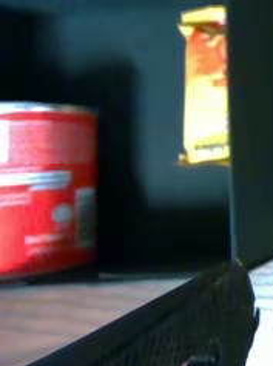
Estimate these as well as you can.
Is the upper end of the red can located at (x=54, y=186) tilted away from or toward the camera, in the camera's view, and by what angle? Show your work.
Ends: upper (x=55, y=102); lower (x=52, y=272)
Axis, lower to upper (right, down, forward): [-0.03, -1.00, -0.02]
Result: Toward the camera by 1 deg.
